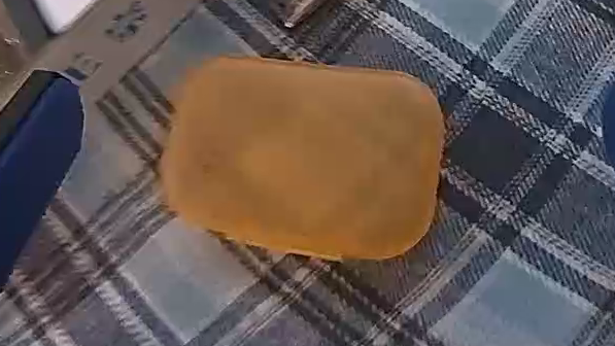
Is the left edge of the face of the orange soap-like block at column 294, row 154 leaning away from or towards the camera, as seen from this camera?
Away from the camera.
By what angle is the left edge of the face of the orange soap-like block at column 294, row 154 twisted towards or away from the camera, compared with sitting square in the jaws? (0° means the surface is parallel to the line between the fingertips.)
Away from the camera by 10 degrees.
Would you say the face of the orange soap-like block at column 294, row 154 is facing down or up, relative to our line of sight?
Up.
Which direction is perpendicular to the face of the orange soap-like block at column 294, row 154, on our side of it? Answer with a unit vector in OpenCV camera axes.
[-0.20, -0.13, -0.97]
